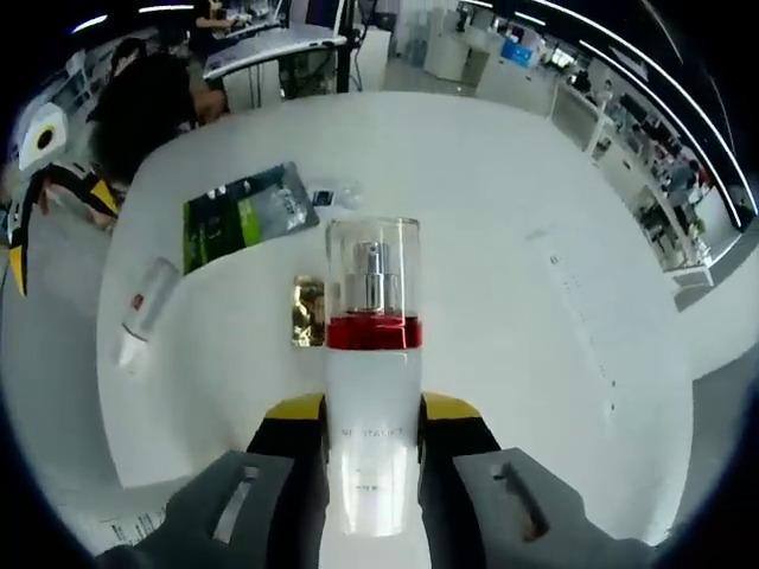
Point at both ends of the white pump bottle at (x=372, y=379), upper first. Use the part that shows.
(x=369, y=218) and (x=376, y=536)
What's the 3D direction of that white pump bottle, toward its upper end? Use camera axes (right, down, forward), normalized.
x=-0.02, y=-1.00, z=0.03
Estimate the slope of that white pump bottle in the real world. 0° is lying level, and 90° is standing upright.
24°
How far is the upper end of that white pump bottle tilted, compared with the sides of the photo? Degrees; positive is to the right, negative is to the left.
-1
